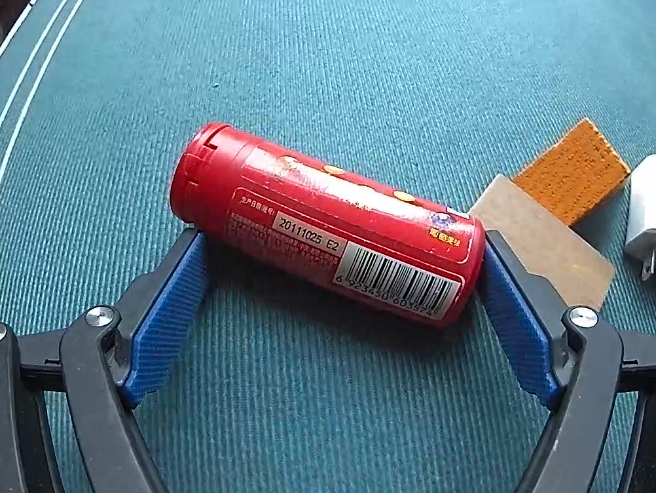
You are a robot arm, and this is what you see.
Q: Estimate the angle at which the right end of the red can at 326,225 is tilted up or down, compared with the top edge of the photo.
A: 22 degrees down
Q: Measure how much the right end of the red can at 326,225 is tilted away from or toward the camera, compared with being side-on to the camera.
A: 6 degrees toward
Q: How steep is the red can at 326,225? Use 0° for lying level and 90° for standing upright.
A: 2 degrees
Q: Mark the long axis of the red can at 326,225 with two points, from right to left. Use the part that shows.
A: 476,279 and 179,161
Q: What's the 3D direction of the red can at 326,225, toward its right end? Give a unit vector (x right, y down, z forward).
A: x=0.92, y=0.37, z=-0.07
